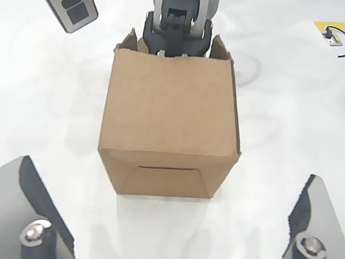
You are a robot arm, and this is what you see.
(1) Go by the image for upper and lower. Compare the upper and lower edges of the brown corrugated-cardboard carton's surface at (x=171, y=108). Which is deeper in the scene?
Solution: The upper edge.
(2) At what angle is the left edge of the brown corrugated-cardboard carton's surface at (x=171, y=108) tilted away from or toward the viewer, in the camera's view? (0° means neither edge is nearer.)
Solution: 3 deg toward the viewer.
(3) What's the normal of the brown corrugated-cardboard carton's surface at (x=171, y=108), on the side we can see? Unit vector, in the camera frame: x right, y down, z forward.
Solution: x=0.05, y=-0.48, z=-0.87
